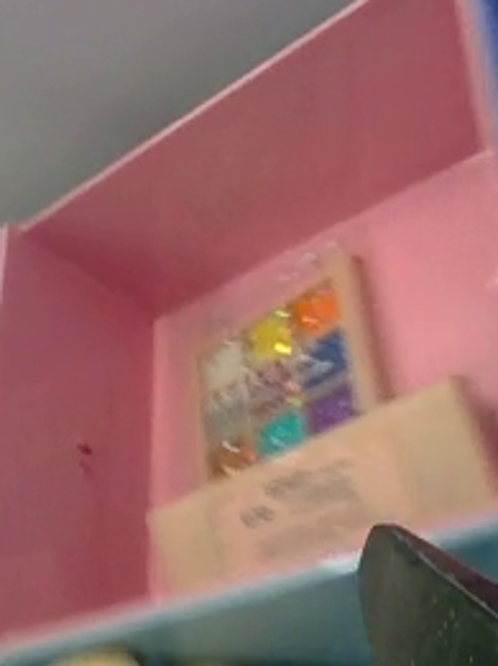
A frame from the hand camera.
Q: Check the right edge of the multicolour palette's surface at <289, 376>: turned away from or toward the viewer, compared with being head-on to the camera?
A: Toward the viewer
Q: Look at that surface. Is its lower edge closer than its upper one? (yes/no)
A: Yes
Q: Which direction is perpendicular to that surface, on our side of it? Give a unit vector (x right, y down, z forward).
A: [-0.63, -0.41, -0.65]
